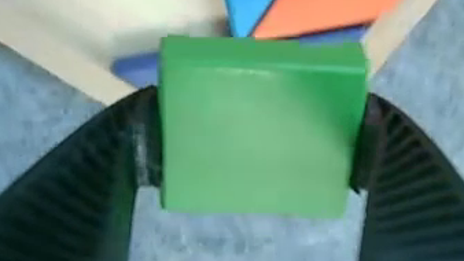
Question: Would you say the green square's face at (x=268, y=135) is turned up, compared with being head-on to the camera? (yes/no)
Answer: No

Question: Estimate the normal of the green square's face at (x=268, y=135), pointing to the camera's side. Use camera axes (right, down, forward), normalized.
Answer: [-0.01, 0.61, -0.79]

